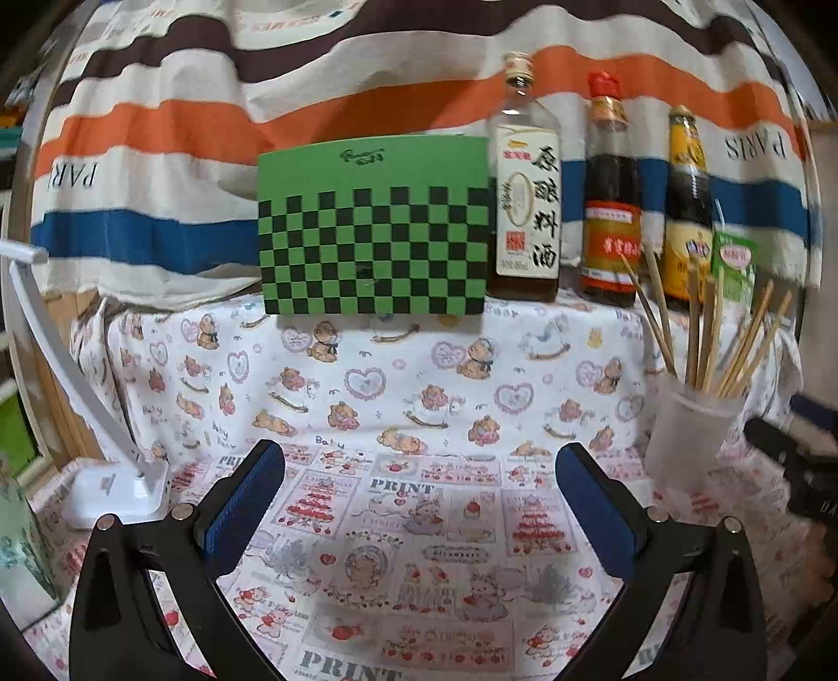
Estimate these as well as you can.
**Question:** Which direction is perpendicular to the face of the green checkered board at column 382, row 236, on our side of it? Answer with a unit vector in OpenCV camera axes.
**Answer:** (-0.05, 0.35, -0.94)

